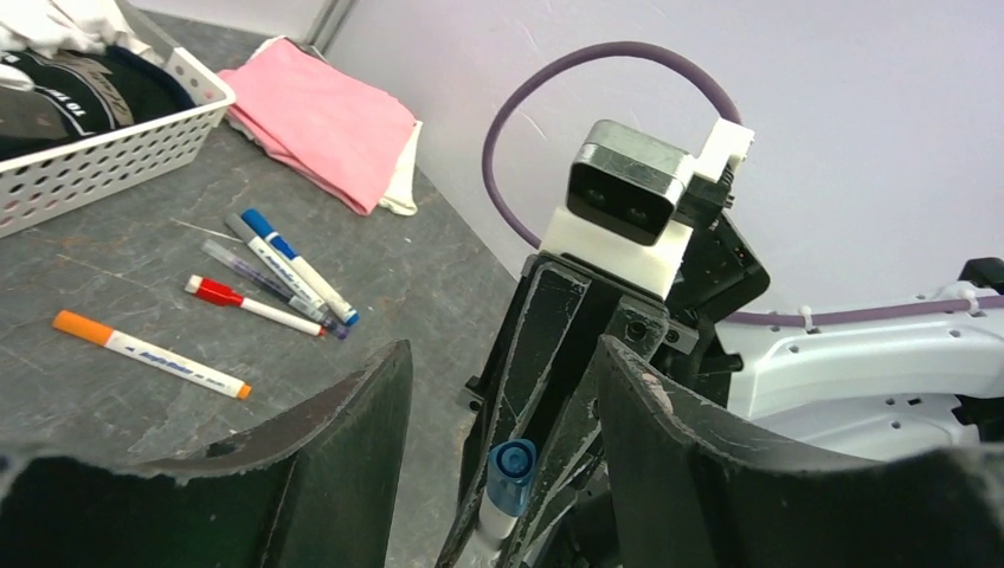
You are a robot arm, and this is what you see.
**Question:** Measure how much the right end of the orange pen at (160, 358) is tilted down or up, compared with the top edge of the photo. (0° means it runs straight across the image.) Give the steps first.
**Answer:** Ends: right (249, 394); left (55, 316)
Result: Down by 22°

